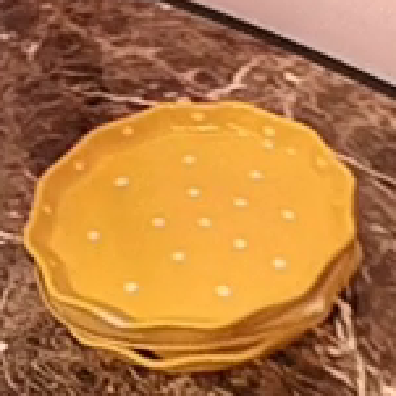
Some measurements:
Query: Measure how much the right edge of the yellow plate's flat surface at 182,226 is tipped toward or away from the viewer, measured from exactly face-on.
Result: toward by 8°
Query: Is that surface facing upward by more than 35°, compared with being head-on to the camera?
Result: yes
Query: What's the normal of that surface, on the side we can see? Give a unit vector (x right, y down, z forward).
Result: (-0.08, -0.72, -0.69)
